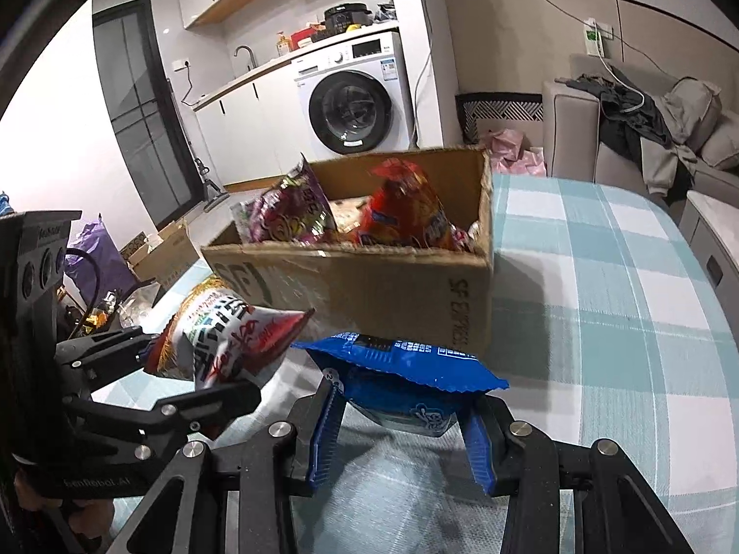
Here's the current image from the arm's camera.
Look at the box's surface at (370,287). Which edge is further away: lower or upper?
Lower
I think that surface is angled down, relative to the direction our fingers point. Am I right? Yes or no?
Yes
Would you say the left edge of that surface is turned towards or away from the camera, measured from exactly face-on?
Away
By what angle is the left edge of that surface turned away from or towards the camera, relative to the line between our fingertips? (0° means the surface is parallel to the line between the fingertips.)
18 degrees away
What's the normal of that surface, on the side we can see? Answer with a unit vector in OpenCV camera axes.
(-0.37, 0.64, -0.68)
